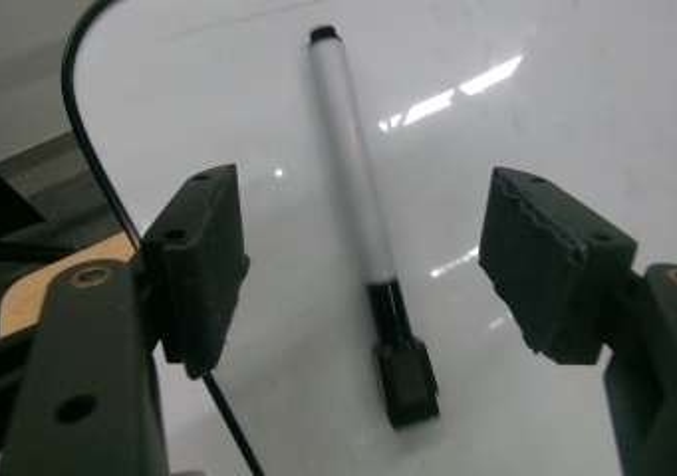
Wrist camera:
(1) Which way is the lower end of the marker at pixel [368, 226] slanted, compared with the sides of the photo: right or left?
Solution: right
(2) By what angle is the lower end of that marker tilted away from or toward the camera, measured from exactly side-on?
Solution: away from the camera by 3°
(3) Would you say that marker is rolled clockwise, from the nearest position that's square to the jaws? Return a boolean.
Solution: false
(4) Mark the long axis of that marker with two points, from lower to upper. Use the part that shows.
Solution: [417, 423] and [318, 27]
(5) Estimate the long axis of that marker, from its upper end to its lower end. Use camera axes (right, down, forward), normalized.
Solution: x=0.24, y=0.97, z=0.05
